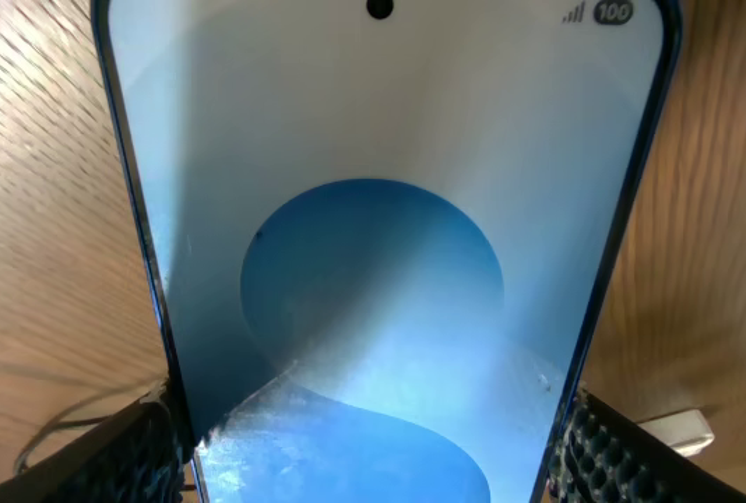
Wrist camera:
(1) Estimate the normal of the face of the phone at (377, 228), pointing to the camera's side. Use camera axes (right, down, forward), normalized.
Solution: [-0.03, 0.42, -0.91]
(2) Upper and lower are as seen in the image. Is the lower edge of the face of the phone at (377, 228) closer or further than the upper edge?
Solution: Further.
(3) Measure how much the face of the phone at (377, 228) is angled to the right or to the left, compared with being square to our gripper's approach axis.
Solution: Left by 1°.
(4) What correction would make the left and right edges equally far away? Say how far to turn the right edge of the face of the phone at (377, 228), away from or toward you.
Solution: Turn it away from me by 1°.
